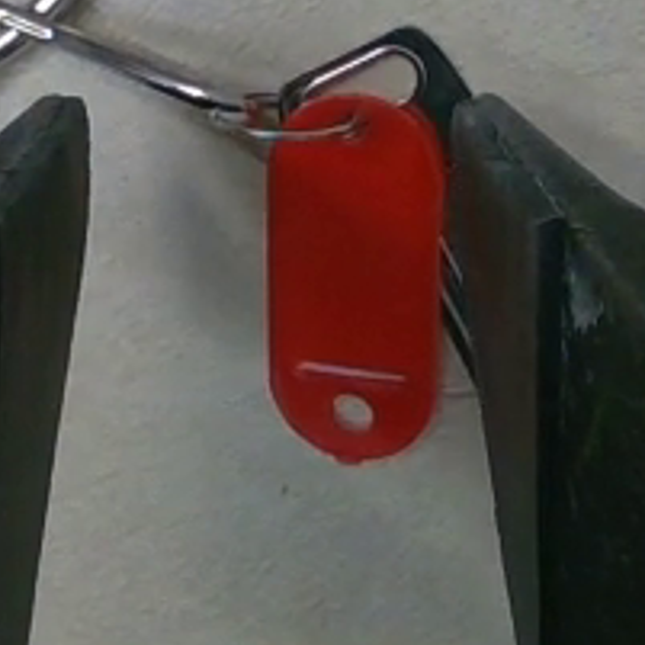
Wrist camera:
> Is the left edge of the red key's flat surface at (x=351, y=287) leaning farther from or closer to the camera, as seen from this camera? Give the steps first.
Normal (right, down, forward): (-0.21, 0.42, -0.88)
Result: Farther.
